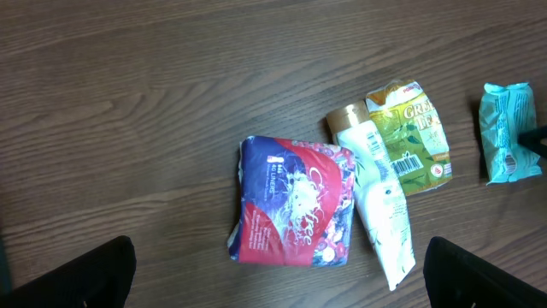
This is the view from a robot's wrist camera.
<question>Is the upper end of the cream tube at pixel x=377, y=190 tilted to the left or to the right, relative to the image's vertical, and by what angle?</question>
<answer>16 degrees left</answer>
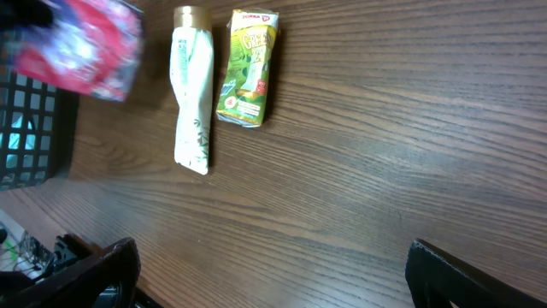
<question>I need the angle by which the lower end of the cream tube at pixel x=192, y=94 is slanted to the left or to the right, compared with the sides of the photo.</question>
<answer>1 degree right</answer>
